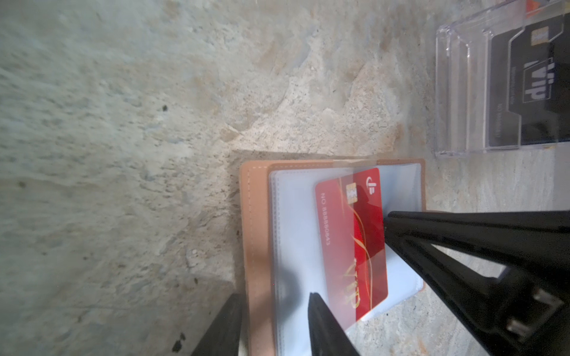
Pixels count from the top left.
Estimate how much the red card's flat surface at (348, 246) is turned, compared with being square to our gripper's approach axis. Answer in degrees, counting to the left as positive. -29
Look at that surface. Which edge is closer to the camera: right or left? left
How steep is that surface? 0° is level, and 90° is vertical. 0°
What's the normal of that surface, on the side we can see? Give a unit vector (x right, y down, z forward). (0.50, 0.01, -0.86)
